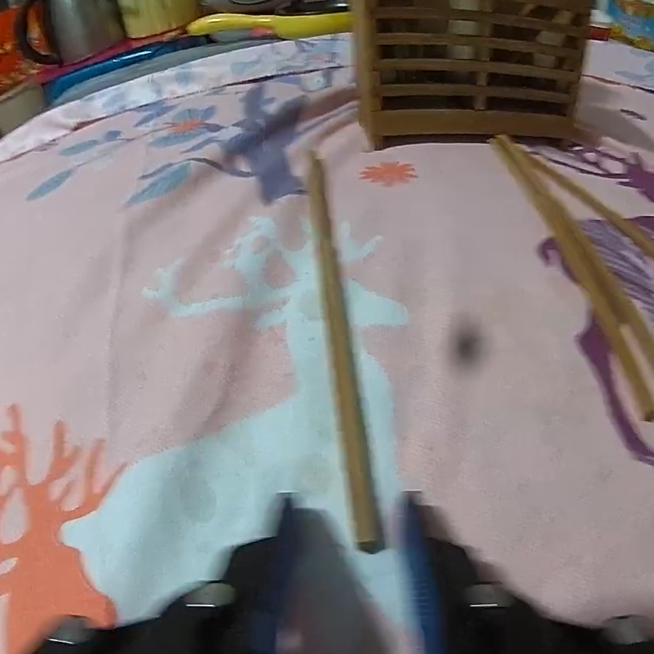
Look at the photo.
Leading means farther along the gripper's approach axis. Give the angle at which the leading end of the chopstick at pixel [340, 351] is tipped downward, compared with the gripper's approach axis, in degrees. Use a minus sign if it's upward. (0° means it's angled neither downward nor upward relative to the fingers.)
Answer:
-40
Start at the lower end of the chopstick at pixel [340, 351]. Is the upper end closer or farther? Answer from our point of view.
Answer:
farther
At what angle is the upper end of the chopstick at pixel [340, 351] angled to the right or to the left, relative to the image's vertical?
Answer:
8 degrees left
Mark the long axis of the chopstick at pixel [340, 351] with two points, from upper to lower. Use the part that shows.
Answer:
[311, 151] and [370, 552]
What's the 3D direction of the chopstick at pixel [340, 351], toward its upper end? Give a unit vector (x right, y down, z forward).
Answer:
x=-0.09, y=-0.73, z=0.68
